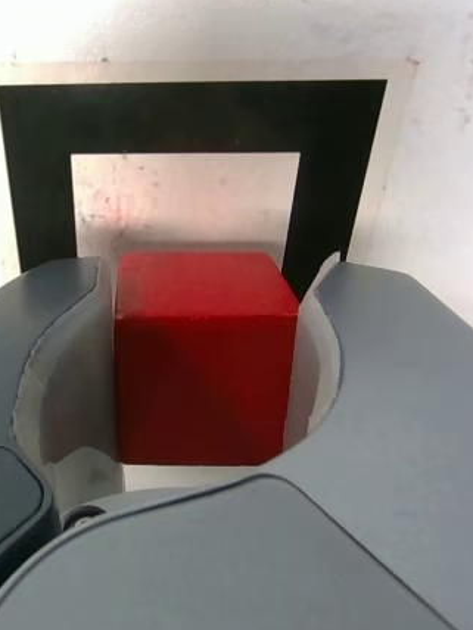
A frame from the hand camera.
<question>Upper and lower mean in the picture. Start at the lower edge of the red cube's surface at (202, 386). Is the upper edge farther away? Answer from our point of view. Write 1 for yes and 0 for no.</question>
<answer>0</answer>
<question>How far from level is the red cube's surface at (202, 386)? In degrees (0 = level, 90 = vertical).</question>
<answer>12 degrees</answer>
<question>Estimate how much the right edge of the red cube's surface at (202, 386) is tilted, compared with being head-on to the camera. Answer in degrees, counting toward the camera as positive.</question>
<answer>-6</answer>
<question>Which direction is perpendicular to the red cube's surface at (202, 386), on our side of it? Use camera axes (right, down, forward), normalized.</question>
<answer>[0.15, 0.39, -0.91]</answer>
